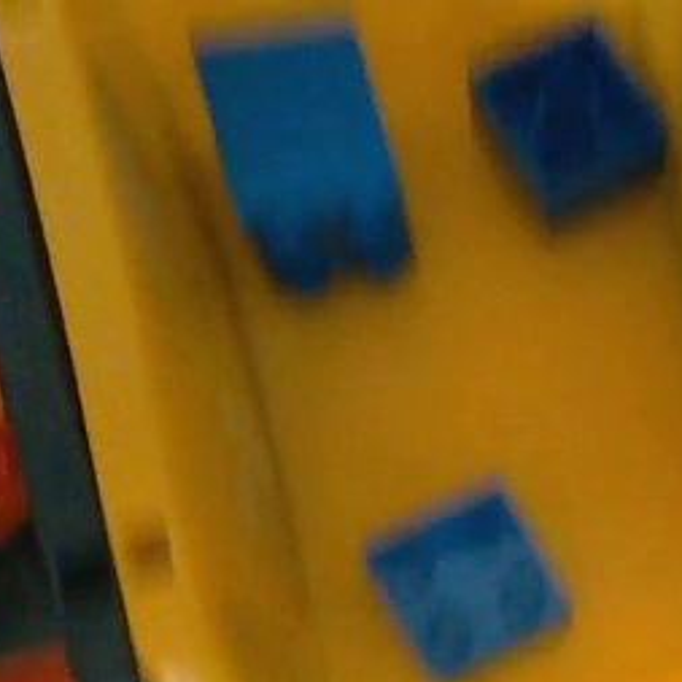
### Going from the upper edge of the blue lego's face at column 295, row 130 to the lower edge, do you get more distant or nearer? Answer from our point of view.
Nearer.

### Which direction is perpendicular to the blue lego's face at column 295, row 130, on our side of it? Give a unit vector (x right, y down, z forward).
(-0.14, -0.40, -0.91)

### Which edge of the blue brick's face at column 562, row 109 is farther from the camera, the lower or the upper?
The upper edge.

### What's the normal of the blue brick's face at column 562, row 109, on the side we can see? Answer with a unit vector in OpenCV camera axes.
(-0.29, -0.20, -0.94)

